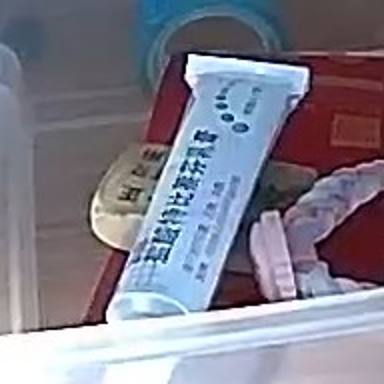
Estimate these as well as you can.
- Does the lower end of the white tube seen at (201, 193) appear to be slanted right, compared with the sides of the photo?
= No.
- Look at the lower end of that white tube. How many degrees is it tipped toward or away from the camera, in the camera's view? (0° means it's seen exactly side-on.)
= Toward by 48°.
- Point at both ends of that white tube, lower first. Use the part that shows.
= (150, 341) and (254, 46)
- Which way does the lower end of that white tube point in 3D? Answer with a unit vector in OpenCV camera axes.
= [-0.23, 0.64, -0.73]
